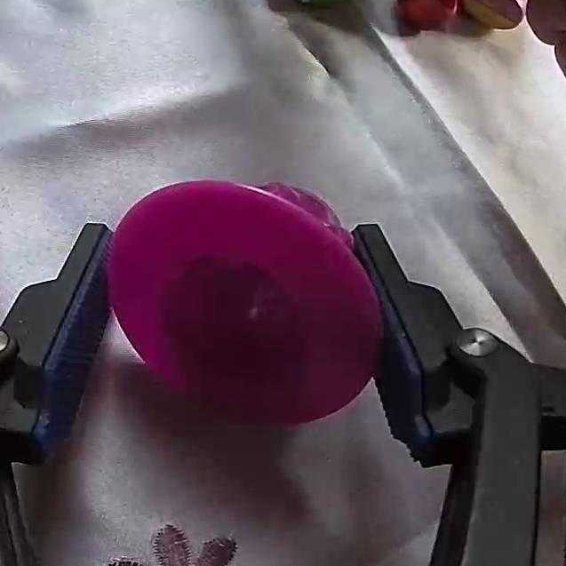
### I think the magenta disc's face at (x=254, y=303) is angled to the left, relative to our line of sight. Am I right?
yes

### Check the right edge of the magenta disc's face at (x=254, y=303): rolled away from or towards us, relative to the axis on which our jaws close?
towards

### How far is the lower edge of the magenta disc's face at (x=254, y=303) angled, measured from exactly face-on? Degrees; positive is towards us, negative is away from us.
-32

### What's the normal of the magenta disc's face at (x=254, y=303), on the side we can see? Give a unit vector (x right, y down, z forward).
[-0.19, 0.49, -0.85]

